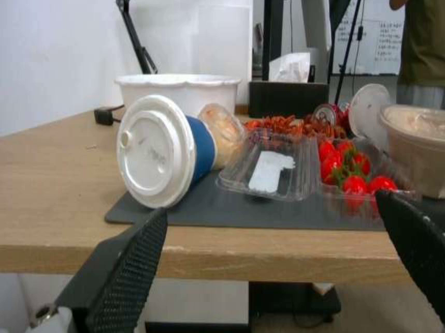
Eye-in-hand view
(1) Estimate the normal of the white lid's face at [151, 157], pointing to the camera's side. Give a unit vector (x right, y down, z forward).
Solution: x=-0.34, y=0.04, z=-0.94
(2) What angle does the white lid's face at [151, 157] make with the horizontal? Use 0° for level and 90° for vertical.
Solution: 75°.
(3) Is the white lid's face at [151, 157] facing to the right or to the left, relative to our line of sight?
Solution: To the left.
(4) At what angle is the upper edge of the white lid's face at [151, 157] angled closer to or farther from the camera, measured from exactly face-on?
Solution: Closer to the camera by 1°.
